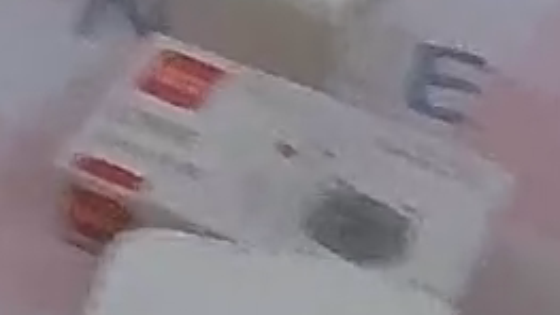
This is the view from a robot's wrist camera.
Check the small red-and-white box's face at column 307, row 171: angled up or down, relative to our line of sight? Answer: Up.
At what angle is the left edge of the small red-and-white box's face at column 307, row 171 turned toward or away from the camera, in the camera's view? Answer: Toward by 6°.
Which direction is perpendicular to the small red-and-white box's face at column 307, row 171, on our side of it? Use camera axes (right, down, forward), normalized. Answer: (0.06, -0.68, -0.73)
